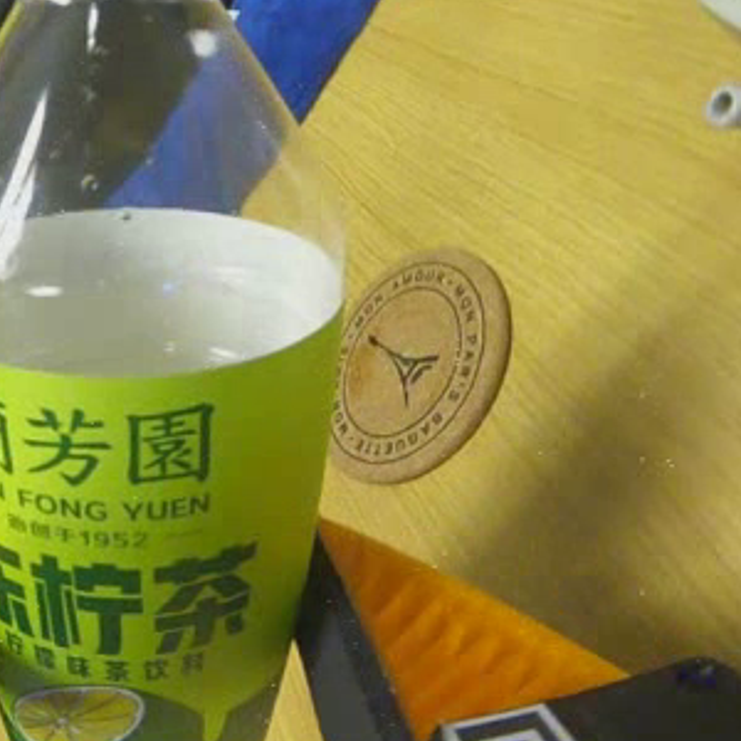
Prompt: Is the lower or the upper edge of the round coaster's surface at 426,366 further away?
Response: The upper edge

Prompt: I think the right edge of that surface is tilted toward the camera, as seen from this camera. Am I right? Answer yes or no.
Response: Yes

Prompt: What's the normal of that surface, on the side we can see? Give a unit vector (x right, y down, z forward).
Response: [-0.72, -0.27, -0.64]

